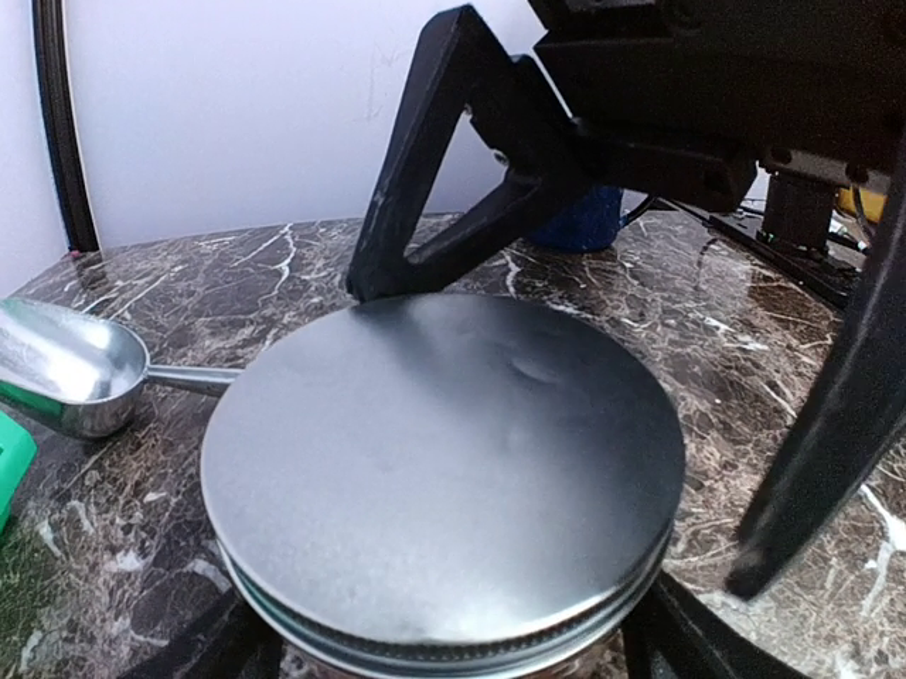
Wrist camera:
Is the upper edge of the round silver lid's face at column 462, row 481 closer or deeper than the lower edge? deeper
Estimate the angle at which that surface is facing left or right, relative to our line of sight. 0°
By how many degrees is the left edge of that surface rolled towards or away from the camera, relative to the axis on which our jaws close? 0°
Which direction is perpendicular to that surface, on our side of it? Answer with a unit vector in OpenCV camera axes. (-0.02, -0.79, -0.61)
